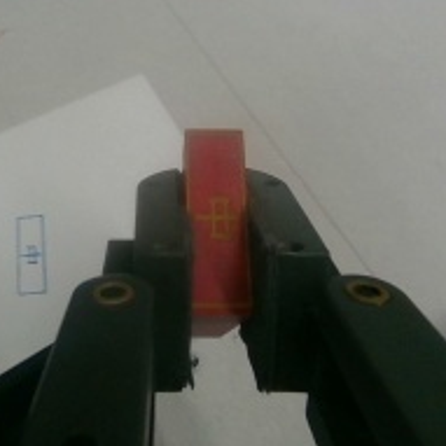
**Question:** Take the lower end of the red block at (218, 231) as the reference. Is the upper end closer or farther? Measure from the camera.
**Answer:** Farther

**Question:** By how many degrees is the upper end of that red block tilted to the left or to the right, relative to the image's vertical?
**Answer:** 2° to the left

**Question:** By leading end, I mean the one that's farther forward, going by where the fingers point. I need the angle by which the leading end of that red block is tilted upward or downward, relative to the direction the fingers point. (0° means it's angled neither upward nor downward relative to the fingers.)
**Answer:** 47° upward

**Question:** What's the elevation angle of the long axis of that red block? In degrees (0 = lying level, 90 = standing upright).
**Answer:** 5°

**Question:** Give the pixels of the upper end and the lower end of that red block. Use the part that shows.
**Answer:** (215, 130) and (222, 335)

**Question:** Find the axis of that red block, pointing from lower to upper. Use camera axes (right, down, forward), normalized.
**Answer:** x=-0.04, y=-0.94, z=0.34

